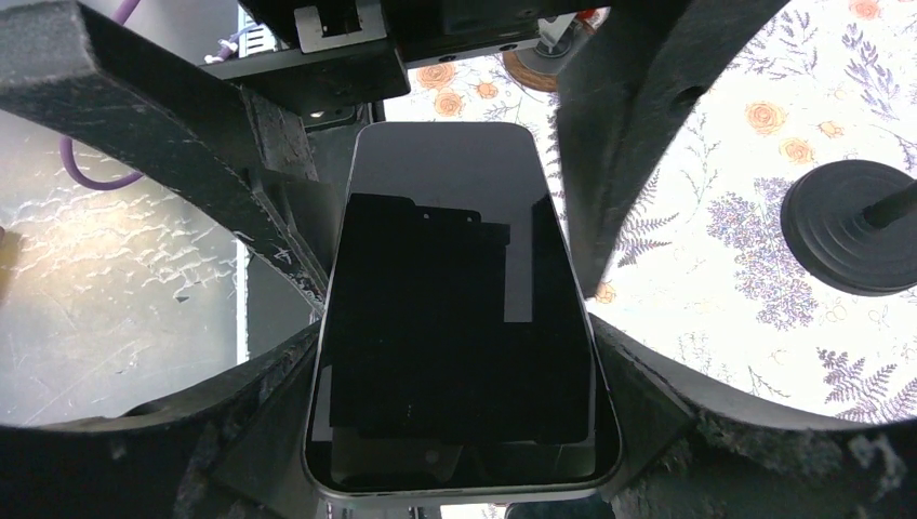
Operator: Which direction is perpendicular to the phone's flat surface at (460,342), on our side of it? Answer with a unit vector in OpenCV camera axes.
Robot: [0.02, -0.66, -0.75]
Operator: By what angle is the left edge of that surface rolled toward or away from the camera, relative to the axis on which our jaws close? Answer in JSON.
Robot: {"direction": "toward", "degrees": 2}
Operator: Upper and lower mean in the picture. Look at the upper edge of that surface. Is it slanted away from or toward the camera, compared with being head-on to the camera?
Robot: Away
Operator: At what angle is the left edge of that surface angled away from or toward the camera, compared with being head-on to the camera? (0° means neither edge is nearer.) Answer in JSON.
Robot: {"direction": "toward", "degrees": 1}
